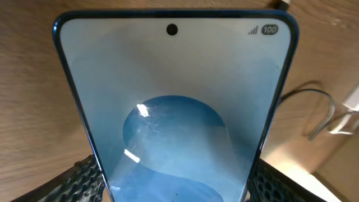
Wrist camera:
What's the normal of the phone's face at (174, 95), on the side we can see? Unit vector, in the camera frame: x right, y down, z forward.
x=-0.03, y=0.49, z=-0.87

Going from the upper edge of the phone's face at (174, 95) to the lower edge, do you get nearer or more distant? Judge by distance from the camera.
More distant.

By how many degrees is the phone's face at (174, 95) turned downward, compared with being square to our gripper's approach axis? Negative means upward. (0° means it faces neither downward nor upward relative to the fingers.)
3

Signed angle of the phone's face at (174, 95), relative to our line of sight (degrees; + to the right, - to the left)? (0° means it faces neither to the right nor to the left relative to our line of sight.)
-4

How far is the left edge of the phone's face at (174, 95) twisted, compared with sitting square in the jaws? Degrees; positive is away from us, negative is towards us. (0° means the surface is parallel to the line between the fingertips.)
1

